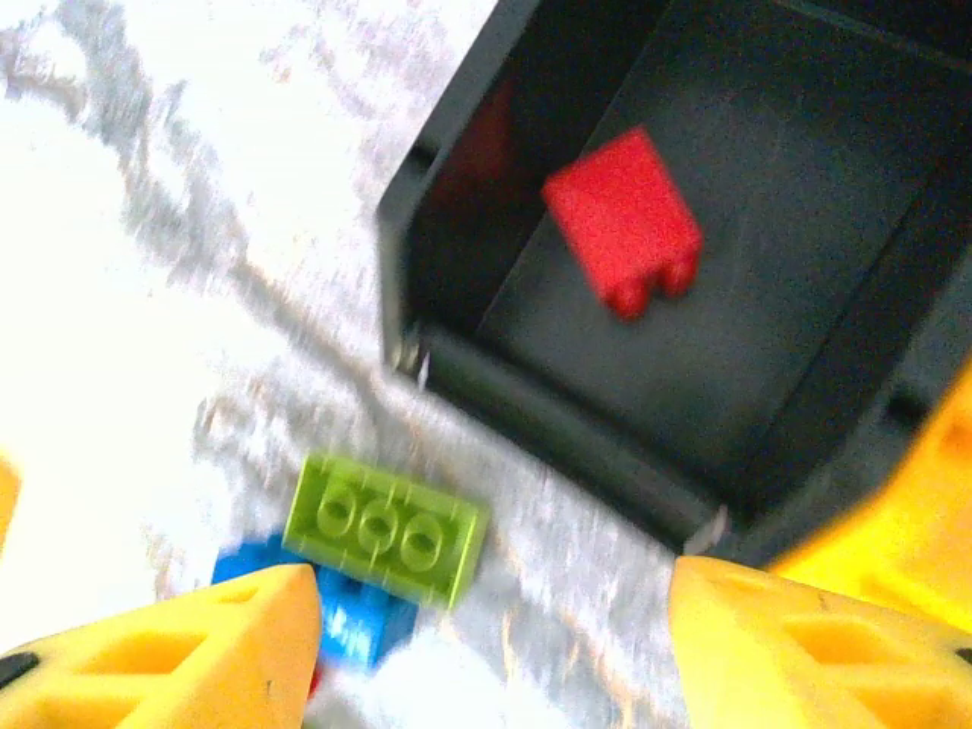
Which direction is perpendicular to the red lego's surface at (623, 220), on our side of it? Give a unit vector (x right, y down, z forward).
[-0.28, -0.05, -0.96]
